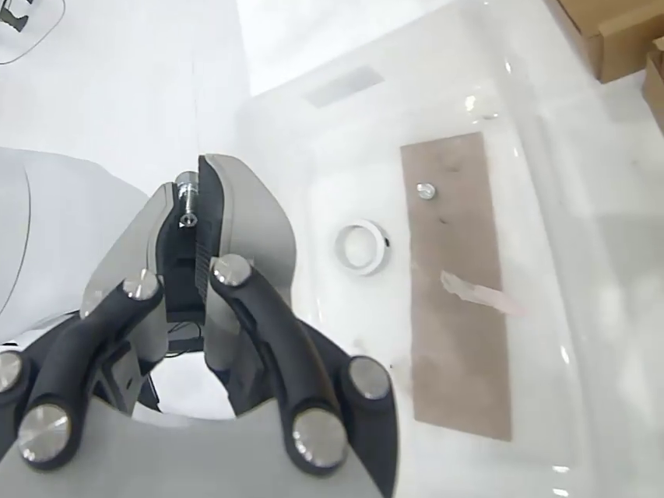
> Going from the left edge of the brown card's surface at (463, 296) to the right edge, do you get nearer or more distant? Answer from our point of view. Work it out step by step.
Normal (right, down, forward): [-0.41, -0.10, -0.91]
Result: nearer
